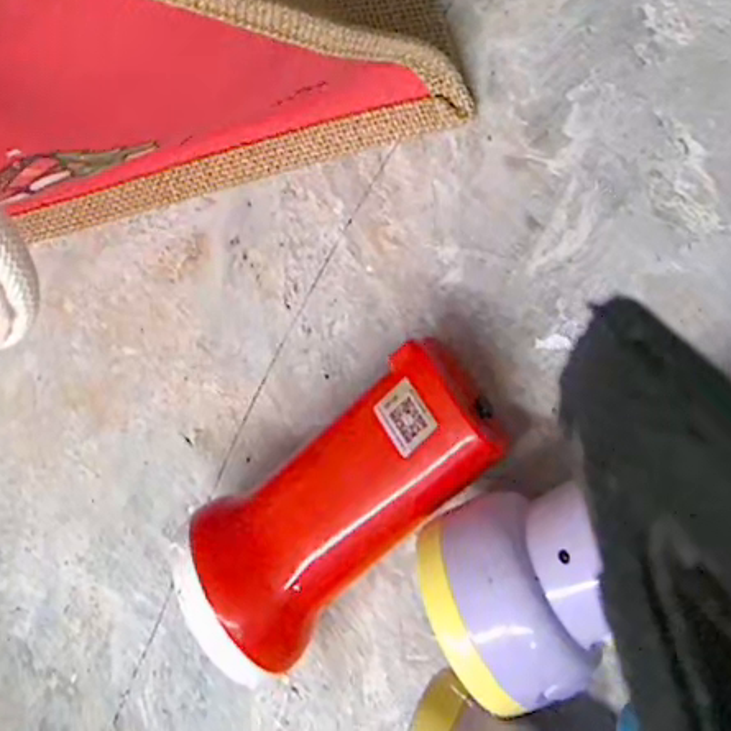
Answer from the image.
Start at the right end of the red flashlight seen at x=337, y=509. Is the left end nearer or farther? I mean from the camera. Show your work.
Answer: Ends: left x=195, y=640; right x=473, y=384
Axis, right to left (right, down, forward): x=-0.74, y=0.62, z=0.27
Result: Farther.
